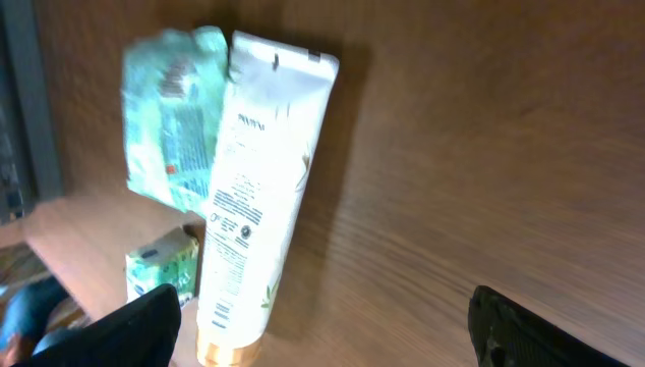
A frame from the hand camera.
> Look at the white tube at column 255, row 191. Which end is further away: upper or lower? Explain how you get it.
Ends: lower column 226, row 349; upper column 283, row 42
Axis, upper to lower (right, down, forward): (-0.24, 0.91, 0.33)
Result: The lower end.
